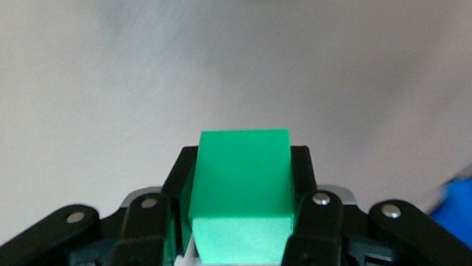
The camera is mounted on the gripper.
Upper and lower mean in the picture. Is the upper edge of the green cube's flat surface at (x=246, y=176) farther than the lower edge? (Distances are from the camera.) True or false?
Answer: True
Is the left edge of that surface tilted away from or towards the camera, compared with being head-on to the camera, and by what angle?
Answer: 3 degrees away from the camera
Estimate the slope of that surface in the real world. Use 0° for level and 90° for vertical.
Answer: 84 degrees
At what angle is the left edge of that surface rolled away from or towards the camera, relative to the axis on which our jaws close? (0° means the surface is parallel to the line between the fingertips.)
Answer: 0 degrees
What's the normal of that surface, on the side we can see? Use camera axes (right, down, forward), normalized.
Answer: [-0.06, -0.68, -0.73]
